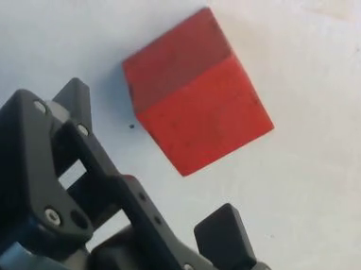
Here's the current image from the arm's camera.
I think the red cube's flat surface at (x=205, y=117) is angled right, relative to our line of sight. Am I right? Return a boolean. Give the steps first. Normal (right, down, forward): (0.15, 0.55, -0.82)
Result: true
